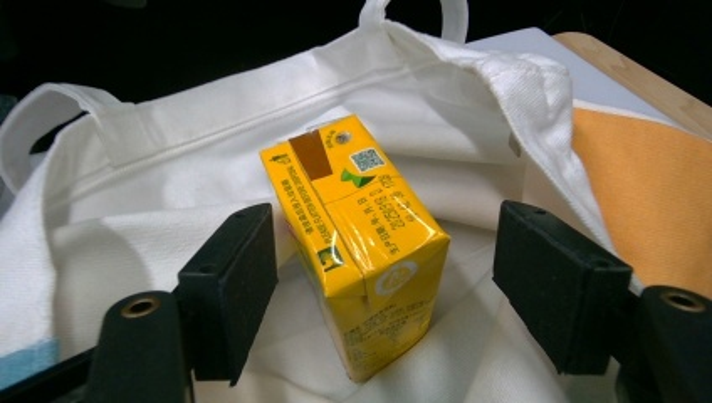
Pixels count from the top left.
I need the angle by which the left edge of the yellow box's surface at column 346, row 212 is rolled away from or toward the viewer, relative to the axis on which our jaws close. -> 6° away
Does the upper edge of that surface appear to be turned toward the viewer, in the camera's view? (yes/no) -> No
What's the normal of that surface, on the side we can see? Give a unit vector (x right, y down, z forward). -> x=-0.10, y=-0.58, z=-0.81
